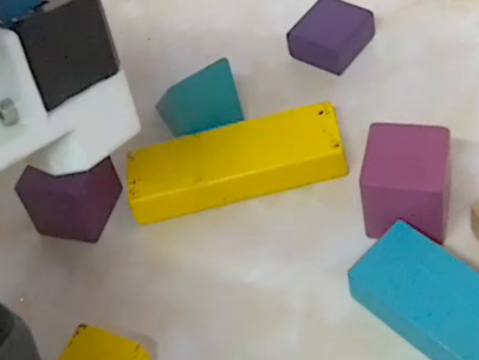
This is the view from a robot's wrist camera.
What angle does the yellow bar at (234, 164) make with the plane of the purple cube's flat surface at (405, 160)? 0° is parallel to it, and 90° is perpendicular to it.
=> 0°
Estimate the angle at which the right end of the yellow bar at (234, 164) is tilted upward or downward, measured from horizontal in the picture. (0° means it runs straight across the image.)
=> upward by 15°
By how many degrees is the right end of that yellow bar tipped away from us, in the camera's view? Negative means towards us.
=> -2
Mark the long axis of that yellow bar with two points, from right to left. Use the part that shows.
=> (342, 135) and (126, 192)
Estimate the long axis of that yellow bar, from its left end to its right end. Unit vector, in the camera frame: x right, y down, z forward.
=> [0.97, -0.24, -0.04]
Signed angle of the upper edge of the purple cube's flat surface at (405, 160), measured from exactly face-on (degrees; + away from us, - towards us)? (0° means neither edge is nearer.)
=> 42
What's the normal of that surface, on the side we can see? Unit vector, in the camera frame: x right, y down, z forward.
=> [-0.19, -0.65, -0.73]
